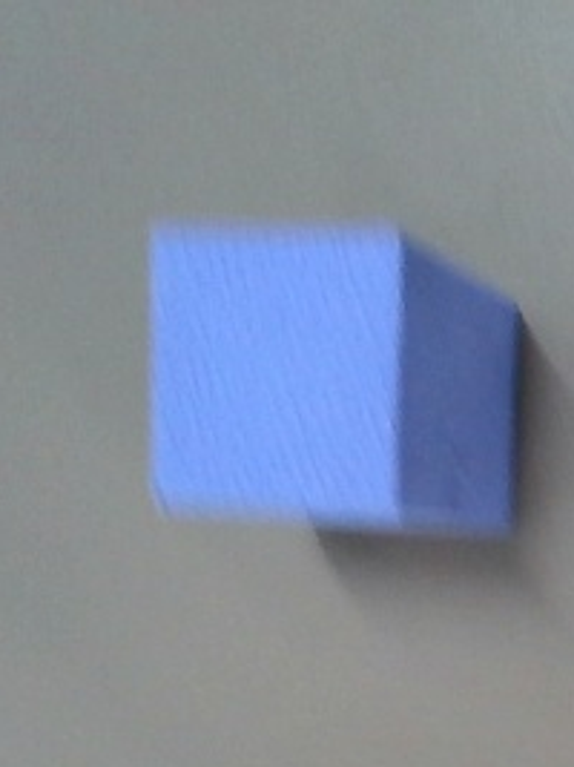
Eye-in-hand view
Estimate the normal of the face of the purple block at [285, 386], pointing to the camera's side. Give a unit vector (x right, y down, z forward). [-0.56, -0.15, -0.81]
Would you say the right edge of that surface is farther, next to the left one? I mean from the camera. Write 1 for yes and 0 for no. 0
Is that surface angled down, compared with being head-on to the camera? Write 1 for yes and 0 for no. 0
